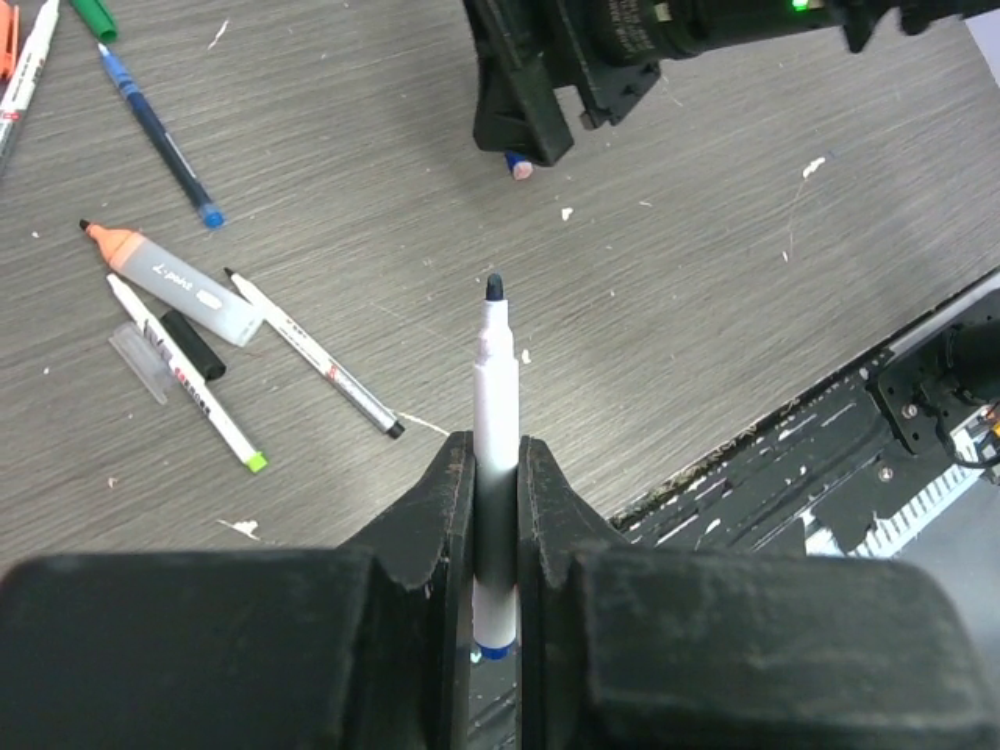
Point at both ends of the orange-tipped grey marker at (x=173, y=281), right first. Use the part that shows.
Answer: (x=255, y=333) and (x=81, y=221)
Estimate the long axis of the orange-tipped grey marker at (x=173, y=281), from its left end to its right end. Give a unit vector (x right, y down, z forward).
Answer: (0.82, 0.55, 0.16)
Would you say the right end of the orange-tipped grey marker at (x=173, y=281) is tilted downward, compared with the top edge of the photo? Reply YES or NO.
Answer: YES
